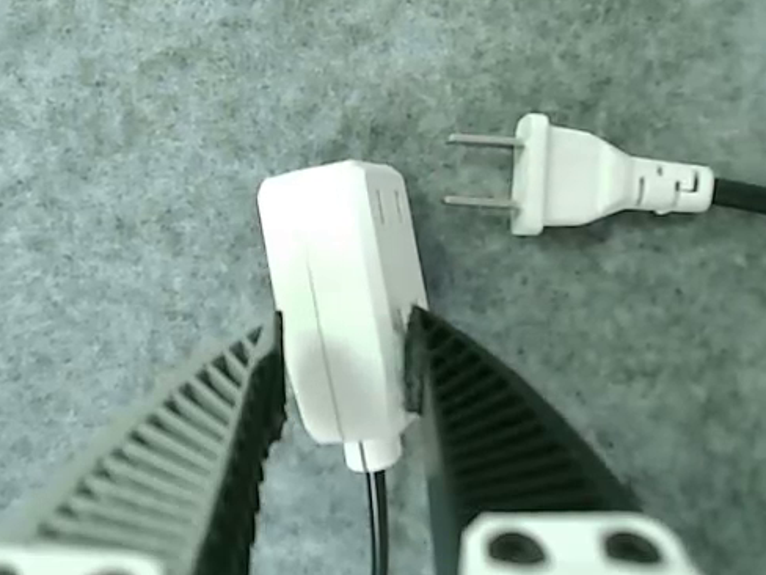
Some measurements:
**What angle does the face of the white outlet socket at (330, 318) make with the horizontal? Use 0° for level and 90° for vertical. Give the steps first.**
Normal (right, down, forward): (-0.21, 0.17, -0.96)
Up: (-0.03, 0.06, -1.00)
Result: 12 degrees

